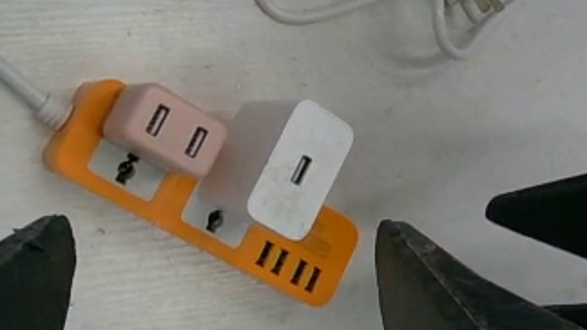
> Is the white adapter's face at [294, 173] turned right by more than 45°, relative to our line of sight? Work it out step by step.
Normal (right, down, forward): (0.47, 0.07, -0.88)
Result: no
